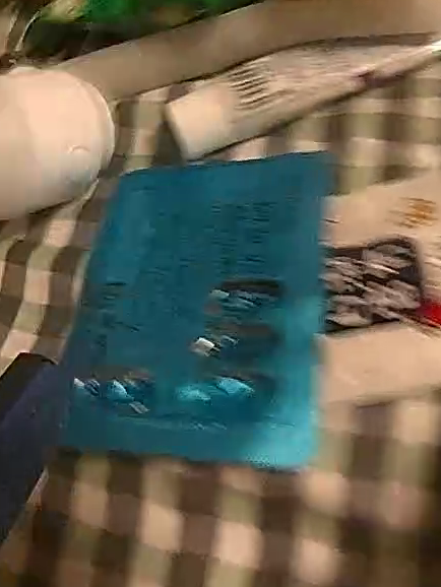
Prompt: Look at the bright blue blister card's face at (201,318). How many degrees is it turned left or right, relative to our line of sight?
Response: 19 deg left

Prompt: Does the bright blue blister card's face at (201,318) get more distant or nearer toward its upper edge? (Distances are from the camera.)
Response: more distant

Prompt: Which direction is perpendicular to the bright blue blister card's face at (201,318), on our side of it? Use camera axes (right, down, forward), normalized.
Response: x=-0.26, y=-0.52, z=-0.81

